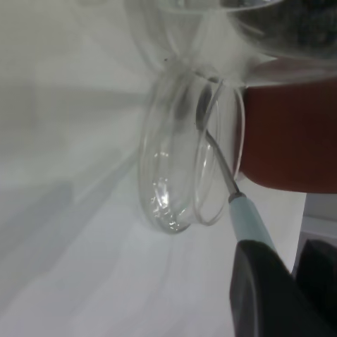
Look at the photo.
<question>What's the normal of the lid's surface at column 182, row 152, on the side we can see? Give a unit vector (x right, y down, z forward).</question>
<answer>(0.90, 0.18, -0.40)</answer>
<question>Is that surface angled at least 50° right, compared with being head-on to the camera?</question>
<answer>Yes.</answer>
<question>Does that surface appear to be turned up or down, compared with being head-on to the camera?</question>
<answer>Down.</answer>
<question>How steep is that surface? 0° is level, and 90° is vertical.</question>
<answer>0°.</answer>
